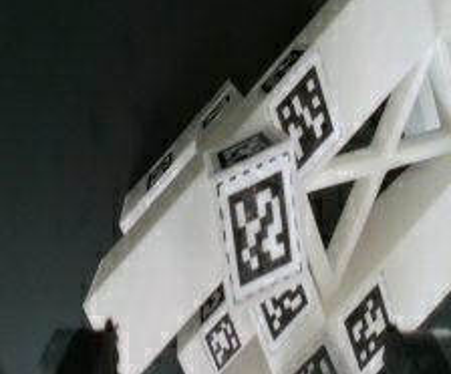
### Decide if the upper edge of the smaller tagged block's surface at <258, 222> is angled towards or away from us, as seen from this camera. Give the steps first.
Normal (right, down, forward): (0.08, 0.21, -0.97)
Result: towards

